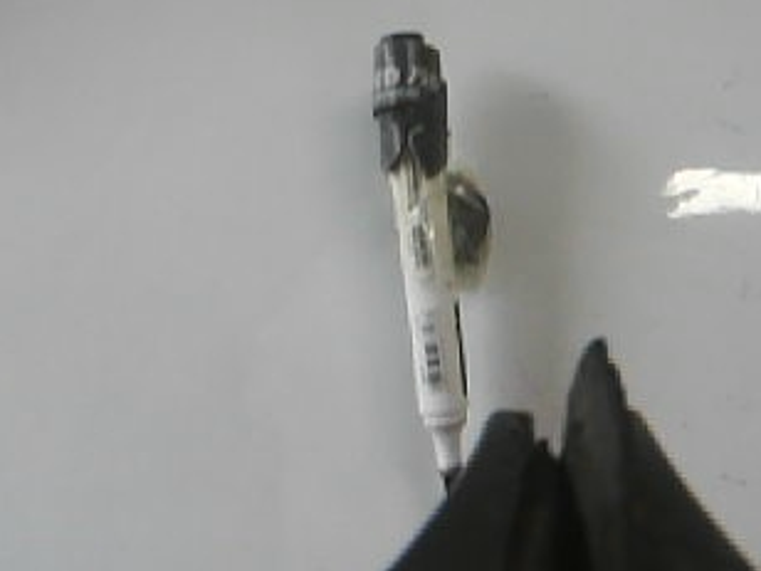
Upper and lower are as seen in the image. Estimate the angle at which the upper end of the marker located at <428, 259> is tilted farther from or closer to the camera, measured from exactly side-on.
3° closer to the camera
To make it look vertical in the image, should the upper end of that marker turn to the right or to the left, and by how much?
turn it 6° to the right
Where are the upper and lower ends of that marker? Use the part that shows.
<403, 33> and <452, 487>
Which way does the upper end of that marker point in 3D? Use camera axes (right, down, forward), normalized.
(-0.11, -0.99, -0.07)
